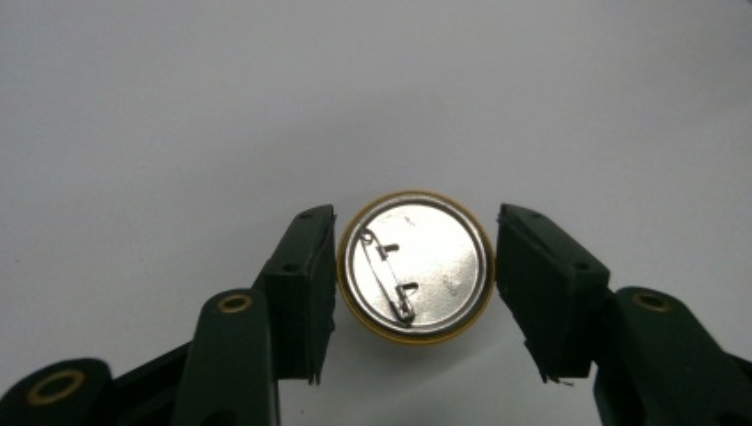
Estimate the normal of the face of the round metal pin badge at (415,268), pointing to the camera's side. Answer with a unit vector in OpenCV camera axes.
(0.02, -0.35, -0.94)

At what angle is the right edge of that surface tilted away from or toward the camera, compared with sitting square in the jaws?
away by 1°

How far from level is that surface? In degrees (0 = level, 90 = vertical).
7°

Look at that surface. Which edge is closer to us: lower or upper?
lower

